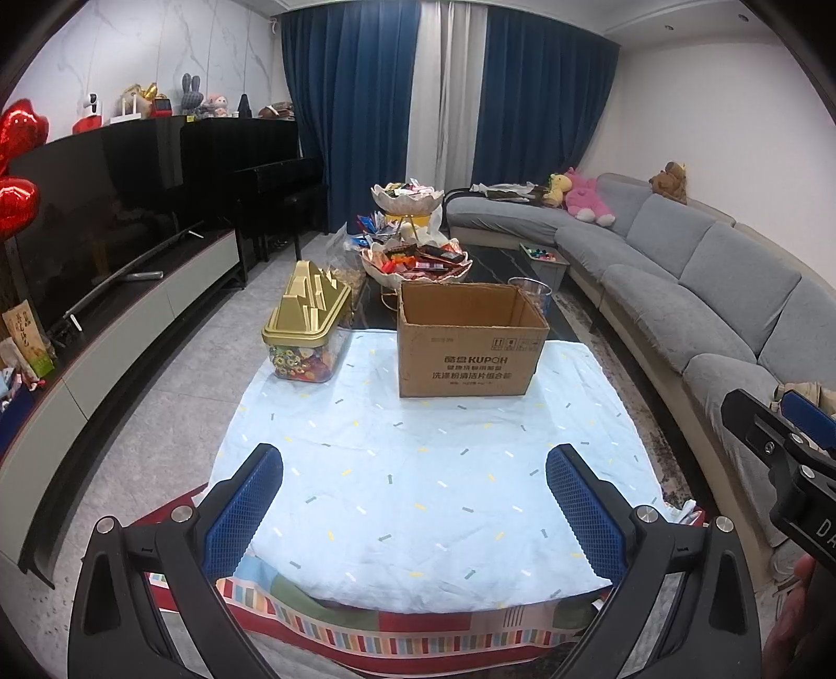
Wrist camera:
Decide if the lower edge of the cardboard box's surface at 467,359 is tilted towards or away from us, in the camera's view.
away
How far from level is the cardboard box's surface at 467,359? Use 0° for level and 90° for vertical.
88 degrees
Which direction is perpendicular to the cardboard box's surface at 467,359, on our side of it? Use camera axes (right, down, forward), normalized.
[0.06, 0.60, -0.80]
